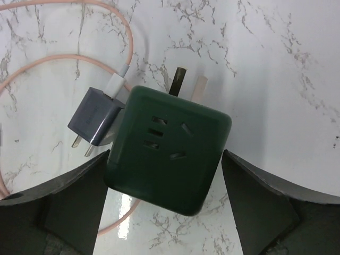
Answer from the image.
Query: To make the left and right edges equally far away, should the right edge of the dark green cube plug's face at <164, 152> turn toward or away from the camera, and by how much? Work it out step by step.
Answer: Normal (right, down, forward): x=-0.07, y=0.05, z=-1.00
Result: turn it away from the camera by 6°
